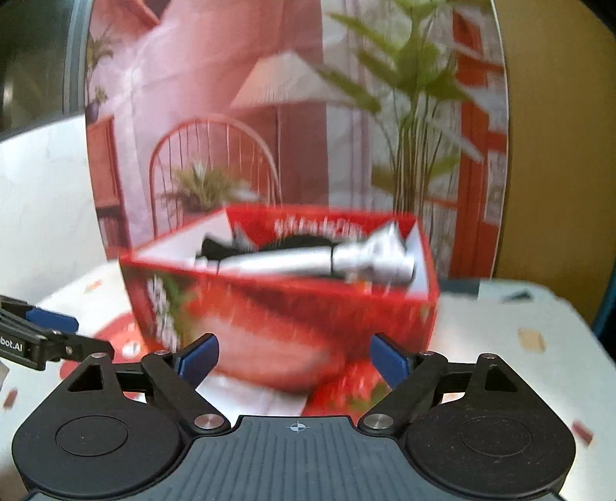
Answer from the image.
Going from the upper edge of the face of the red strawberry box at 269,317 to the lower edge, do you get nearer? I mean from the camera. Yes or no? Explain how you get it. Normal (right, down, forward): [-0.31, 0.34, -0.89]
Result: no
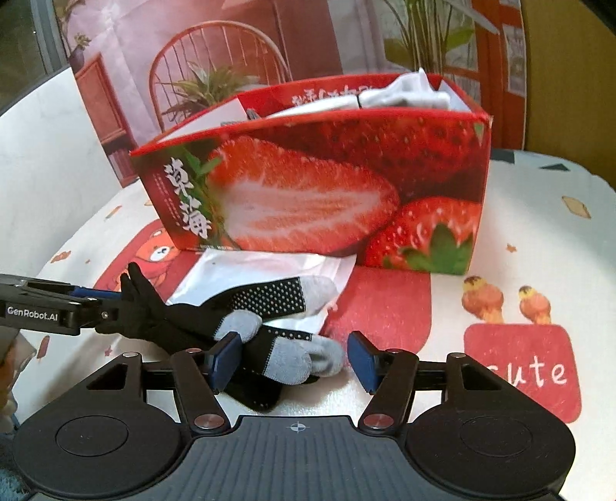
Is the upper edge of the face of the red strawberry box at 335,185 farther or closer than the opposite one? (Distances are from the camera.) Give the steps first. Normal (right, down, forward): [-0.31, 0.65, -0.69]
Result: closer
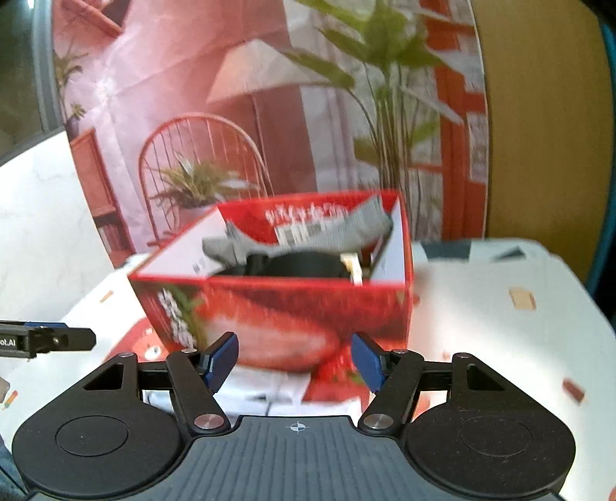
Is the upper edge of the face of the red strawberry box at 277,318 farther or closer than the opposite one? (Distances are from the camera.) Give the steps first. Normal (right, down, forward): [-0.26, 0.48, -0.84]
Result: closer
